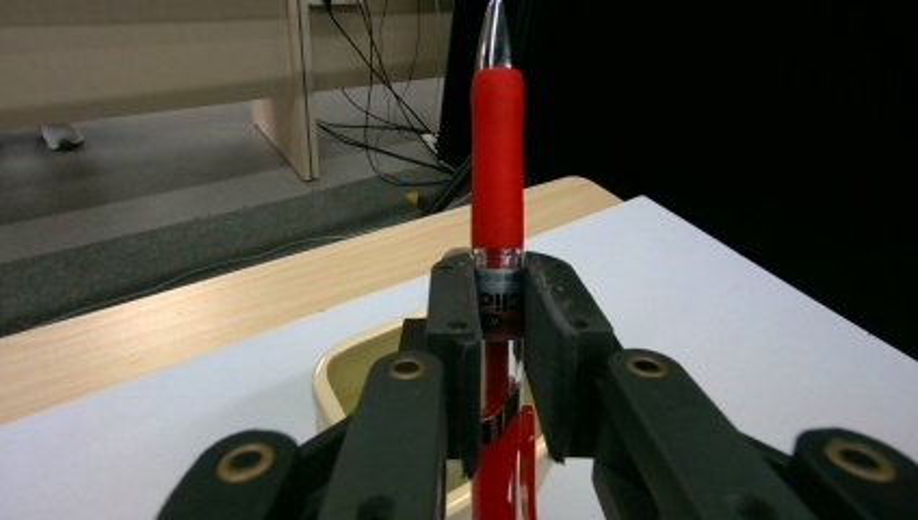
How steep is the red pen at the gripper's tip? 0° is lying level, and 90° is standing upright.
50°

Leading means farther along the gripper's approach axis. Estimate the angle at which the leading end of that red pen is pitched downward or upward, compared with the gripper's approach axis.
73° upward

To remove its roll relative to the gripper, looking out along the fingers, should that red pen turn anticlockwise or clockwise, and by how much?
turn it 2° clockwise

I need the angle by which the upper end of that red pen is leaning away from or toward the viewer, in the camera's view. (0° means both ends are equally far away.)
1° toward the viewer

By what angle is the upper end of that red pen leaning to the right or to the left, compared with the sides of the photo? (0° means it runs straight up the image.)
2° to the left

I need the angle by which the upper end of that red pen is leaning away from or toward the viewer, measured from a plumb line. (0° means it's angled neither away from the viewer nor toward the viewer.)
38° away from the viewer

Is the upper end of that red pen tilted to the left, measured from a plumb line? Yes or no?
yes

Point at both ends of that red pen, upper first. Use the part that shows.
(493,0) and (509,519)

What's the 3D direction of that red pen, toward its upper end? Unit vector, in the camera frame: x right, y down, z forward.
x=-0.03, y=-1.00, z=-0.01

